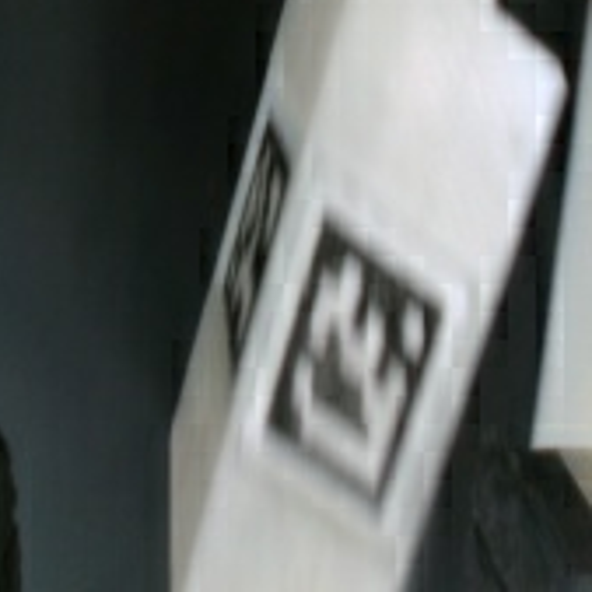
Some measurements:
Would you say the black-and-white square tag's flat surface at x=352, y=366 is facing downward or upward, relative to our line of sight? down
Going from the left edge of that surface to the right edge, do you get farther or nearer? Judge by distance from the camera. farther
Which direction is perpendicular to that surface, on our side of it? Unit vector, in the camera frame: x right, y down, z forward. (0.18, 0.31, -0.93)
